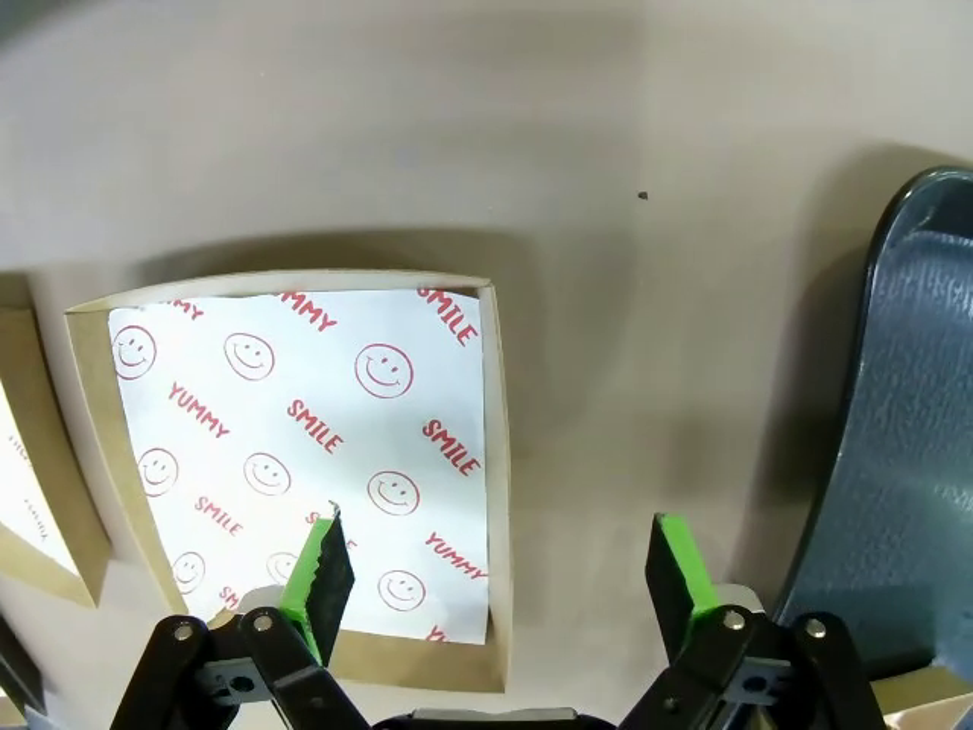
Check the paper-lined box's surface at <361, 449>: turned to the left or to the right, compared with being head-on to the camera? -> Left
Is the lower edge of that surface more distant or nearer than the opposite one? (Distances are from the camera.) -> More distant
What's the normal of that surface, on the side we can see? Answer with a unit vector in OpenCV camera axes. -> x=-0.10, y=0.37, z=-0.92
